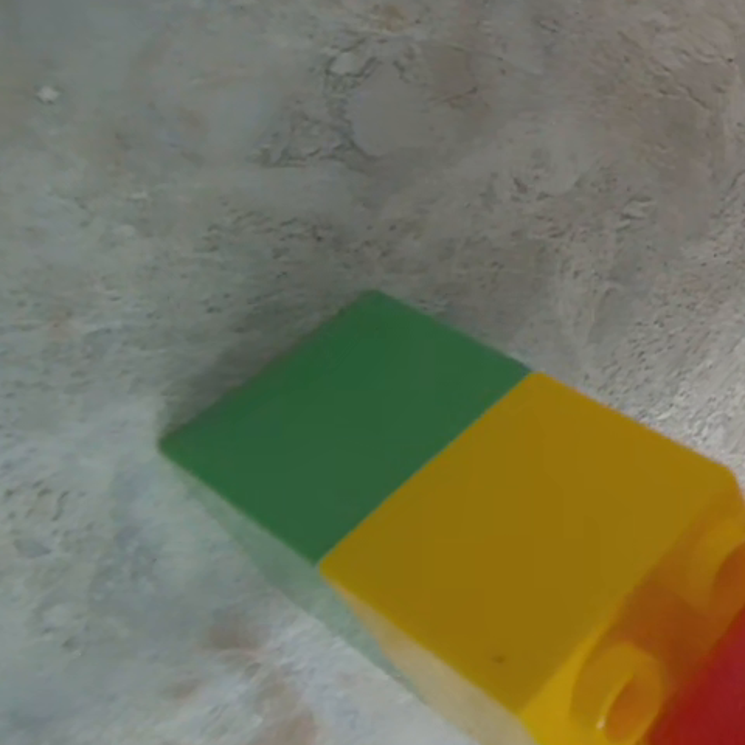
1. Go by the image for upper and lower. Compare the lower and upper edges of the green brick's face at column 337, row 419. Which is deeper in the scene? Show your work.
Normal (right, down, forward): [-0.48, -0.65, -0.59]
Result: the upper edge
